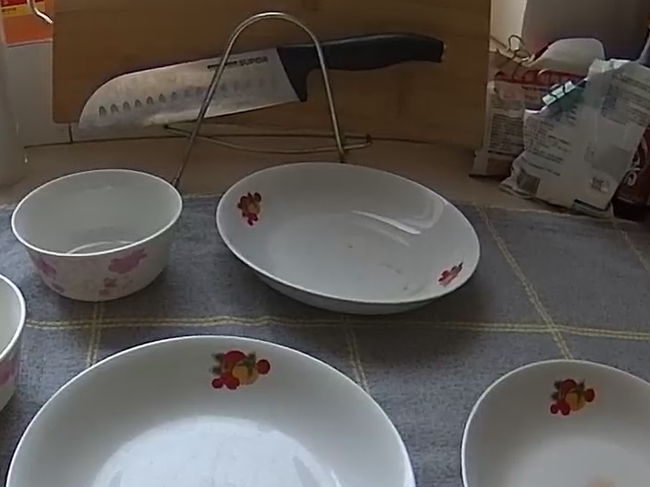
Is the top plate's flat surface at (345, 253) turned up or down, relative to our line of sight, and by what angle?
55 deg up
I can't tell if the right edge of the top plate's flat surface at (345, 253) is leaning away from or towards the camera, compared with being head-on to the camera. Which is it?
Away
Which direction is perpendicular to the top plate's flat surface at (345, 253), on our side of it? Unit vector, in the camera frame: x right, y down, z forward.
[0.10, -0.83, -0.56]
